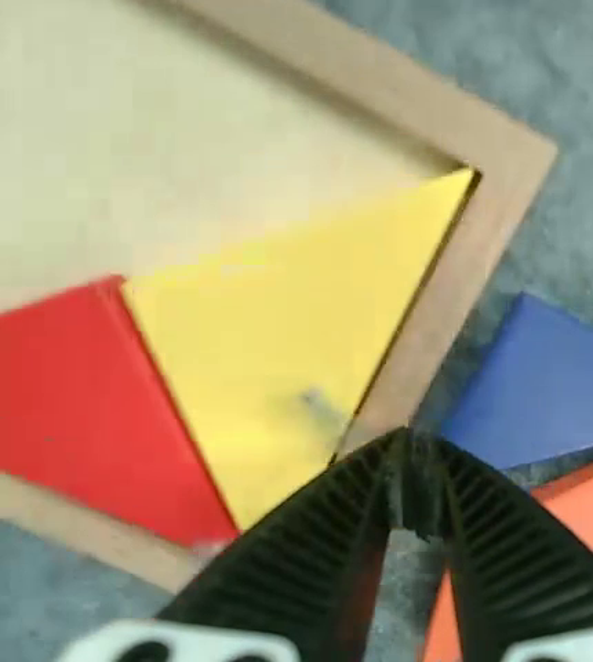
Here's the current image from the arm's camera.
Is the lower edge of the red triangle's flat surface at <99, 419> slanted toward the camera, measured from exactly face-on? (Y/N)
N
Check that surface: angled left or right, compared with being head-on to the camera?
left
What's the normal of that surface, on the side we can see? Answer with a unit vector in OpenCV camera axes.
[-0.27, 0.29, -0.92]
